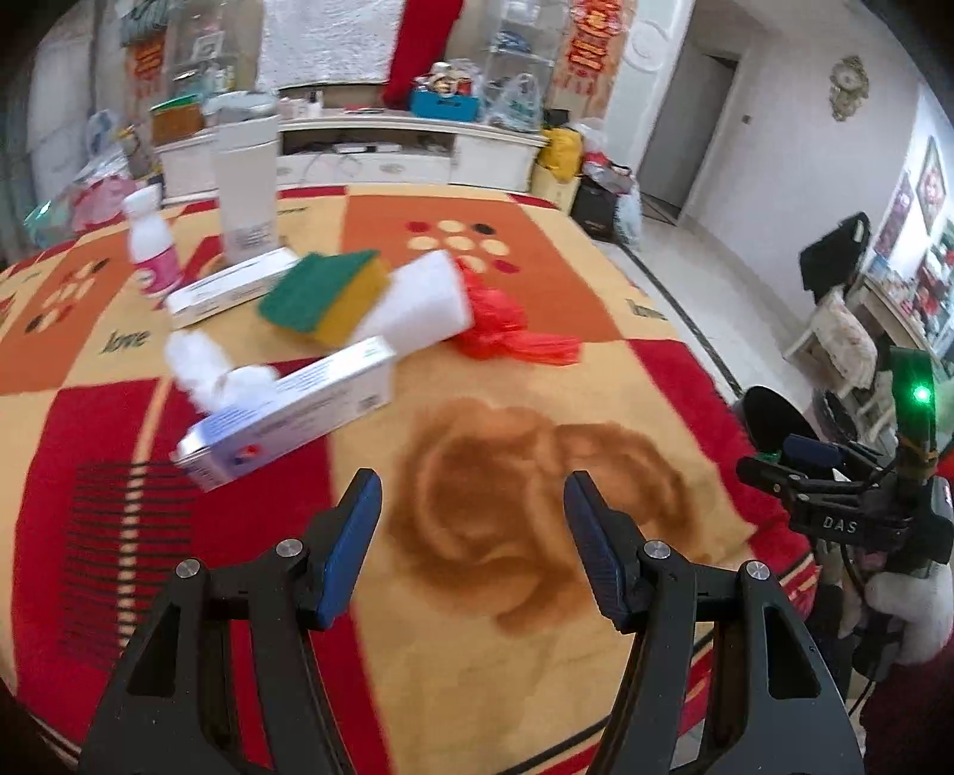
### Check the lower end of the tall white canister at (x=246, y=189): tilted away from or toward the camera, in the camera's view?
away

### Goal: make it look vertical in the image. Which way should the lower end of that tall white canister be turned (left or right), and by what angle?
turn it 2 degrees left

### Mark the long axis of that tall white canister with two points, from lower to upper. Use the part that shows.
(x=251, y=260) and (x=247, y=118)

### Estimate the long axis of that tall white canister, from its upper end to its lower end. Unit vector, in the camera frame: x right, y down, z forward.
[-0.23, 0.68, 0.70]

